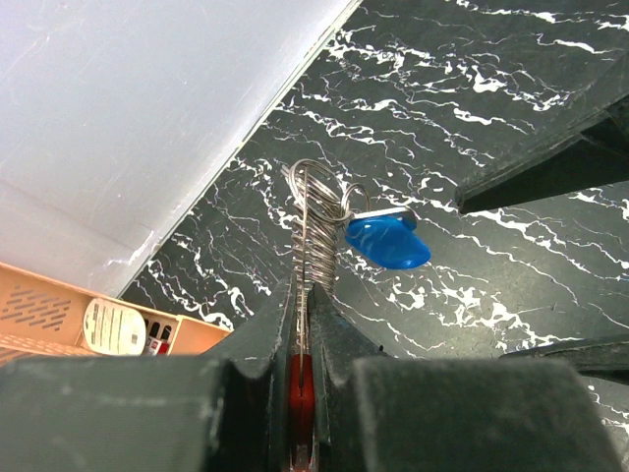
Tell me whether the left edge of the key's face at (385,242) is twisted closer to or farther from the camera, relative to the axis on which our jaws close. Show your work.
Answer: Normal (right, down, forward): (-0.14, 0.70, -0.70)
Line between the fingertips: (1.00, 0.00, 0.01)
Result: Farther
